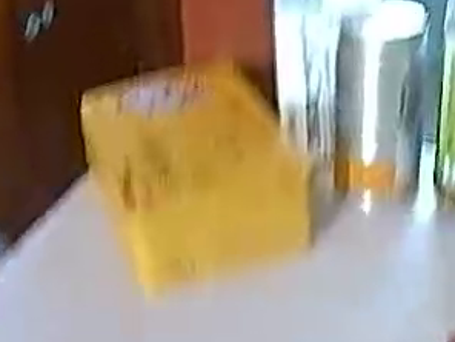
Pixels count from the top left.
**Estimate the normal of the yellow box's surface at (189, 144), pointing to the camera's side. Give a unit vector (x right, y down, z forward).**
x=-0.09, y=-0.87, z=-0.48

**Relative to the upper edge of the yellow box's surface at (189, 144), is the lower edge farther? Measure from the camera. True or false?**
False.

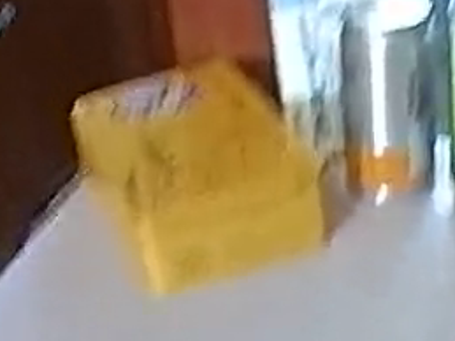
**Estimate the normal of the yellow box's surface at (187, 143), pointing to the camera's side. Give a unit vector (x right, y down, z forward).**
x=-0.13, y=-0.87, z=-0.48

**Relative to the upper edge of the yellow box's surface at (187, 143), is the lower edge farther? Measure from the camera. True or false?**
False.

